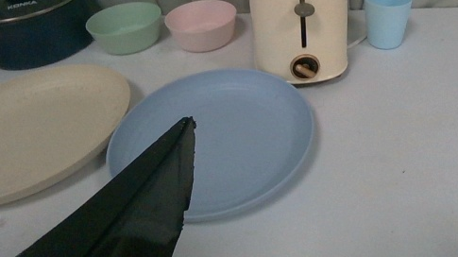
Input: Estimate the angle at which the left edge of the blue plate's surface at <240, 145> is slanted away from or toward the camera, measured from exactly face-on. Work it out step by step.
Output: Normal (right, down, forward): [-0.16, -0.71, -0.69]
Result: Away by 11 degrees.
